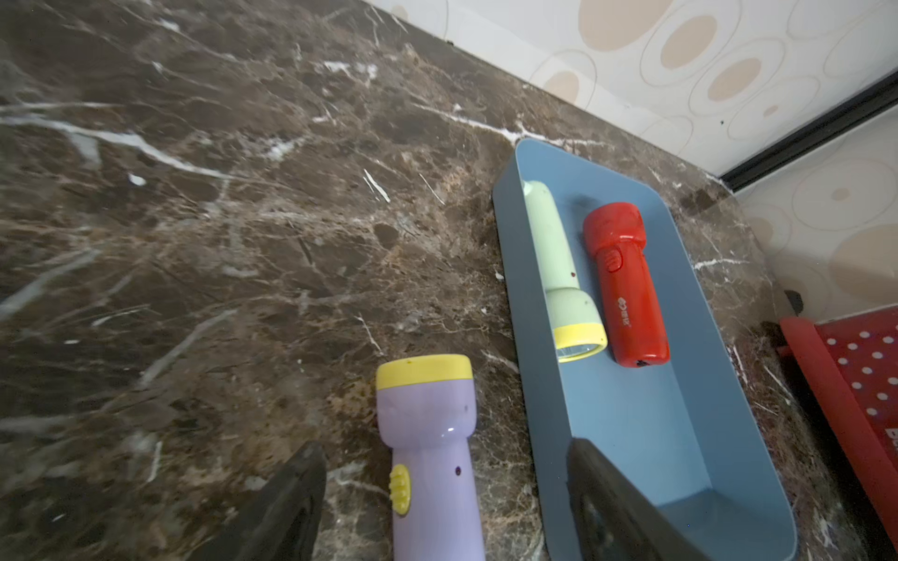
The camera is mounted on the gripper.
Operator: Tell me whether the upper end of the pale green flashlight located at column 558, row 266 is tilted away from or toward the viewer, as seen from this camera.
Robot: Away.
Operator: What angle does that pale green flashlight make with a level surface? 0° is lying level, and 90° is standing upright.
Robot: 6°.
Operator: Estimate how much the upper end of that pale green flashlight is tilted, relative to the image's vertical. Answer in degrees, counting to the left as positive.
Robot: 16
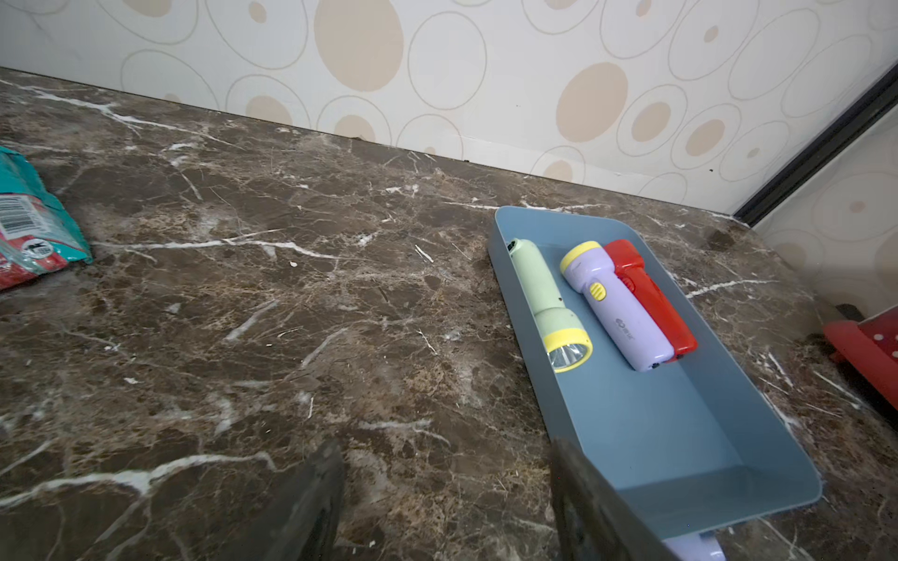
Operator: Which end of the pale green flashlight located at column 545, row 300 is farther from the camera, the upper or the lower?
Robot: Upper.
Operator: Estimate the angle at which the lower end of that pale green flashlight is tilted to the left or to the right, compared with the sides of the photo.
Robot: 25° right.
